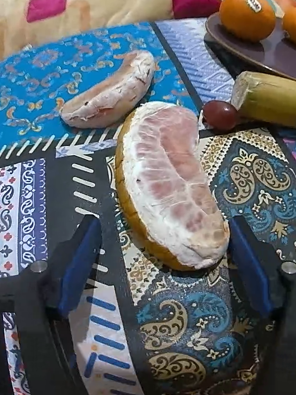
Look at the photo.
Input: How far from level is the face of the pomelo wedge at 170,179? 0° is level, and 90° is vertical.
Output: 13 deg
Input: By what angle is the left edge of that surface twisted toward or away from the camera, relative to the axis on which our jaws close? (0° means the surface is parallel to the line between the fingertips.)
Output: 13 deg toward the camera
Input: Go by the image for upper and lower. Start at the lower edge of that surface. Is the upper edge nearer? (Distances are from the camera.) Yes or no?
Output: no
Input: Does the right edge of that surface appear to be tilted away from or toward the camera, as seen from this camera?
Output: away from the camera
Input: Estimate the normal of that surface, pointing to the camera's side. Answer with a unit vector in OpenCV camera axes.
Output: x=0.19, y=-0.46, z=-0.87
